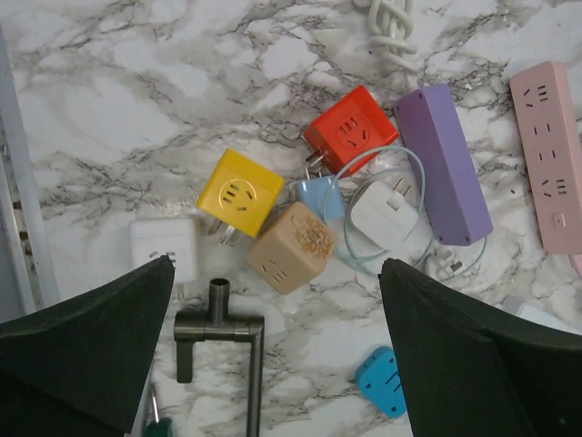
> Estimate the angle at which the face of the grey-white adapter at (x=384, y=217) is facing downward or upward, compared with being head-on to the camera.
1 degree downward
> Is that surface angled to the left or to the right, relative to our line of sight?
To the right
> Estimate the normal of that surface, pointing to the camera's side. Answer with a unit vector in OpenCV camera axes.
x=0.19, y=0.01, z=-0.98
